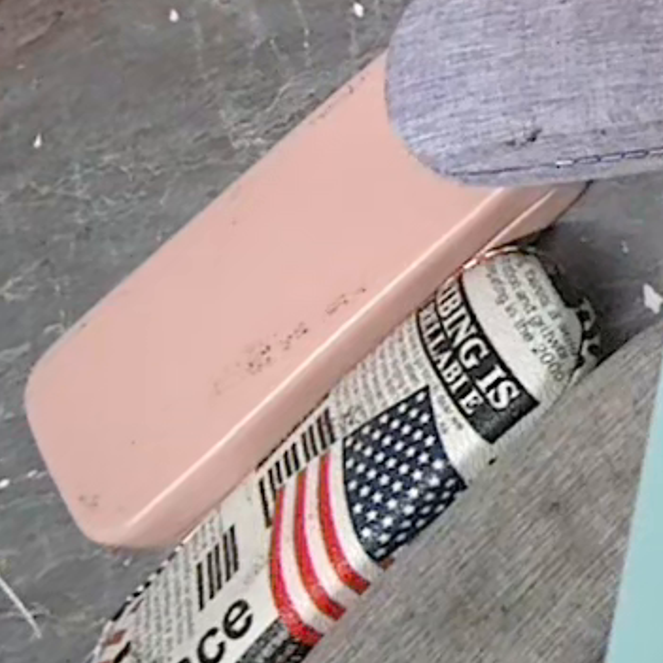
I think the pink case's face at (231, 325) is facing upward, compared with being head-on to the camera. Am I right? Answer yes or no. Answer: Yes
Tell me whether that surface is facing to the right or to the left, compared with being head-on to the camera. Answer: To the left
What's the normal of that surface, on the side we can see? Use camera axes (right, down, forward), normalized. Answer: (-0.66, -0.24, -0.71)
